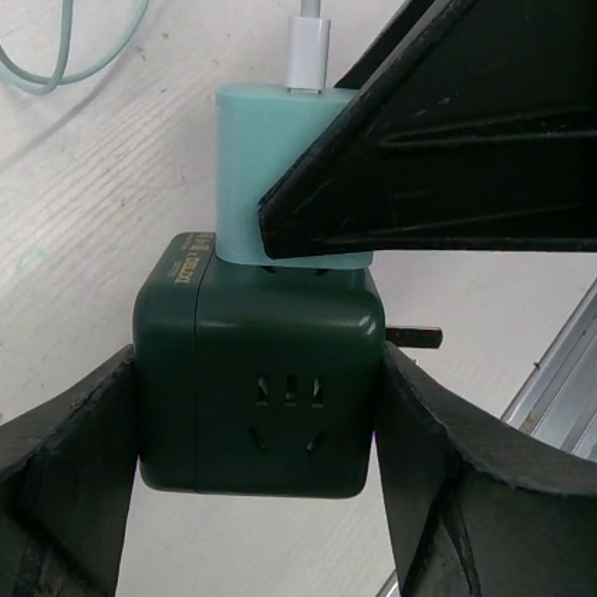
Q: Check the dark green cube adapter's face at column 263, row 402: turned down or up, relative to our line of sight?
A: down
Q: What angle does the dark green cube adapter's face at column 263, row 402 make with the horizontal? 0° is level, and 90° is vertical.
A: 31°
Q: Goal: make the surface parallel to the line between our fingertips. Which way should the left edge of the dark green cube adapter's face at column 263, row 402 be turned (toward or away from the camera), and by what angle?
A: 0°
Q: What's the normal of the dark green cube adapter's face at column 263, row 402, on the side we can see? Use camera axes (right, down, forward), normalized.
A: (0.02, 0.36, -0.93)
